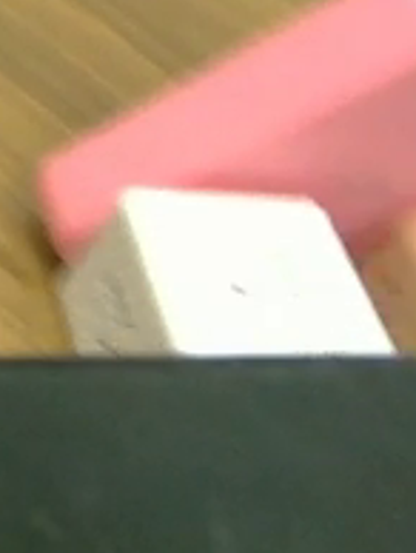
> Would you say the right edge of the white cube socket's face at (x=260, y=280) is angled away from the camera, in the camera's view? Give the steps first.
Normal (right, down, forward): x=0.36, y=-0.53, z=-0.77
Result: Yes.
